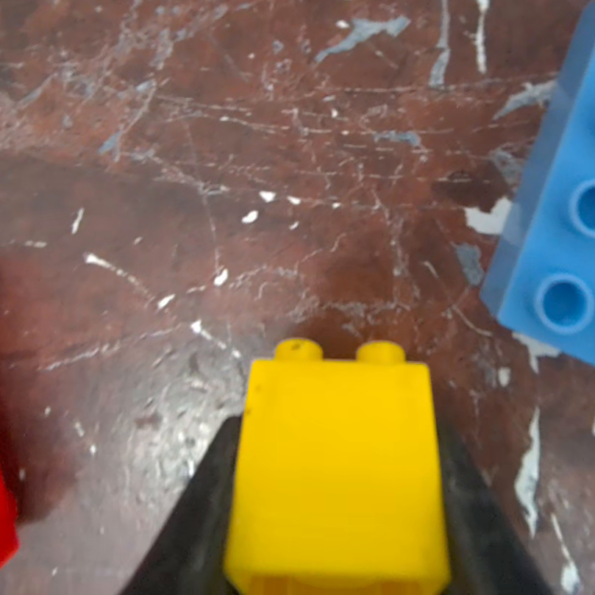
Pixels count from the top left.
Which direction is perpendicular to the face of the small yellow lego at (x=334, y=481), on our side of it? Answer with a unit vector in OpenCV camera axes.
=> x=-0.08, y=-0.42, z=-0.90
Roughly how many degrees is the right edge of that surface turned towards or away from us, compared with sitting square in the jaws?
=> 2 degrees towards
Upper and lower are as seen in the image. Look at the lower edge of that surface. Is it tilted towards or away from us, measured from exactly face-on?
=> Towards
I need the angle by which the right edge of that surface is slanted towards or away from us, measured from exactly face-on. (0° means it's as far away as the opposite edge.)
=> 1 degree towards
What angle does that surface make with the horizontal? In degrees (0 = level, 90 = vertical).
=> 38 degrees
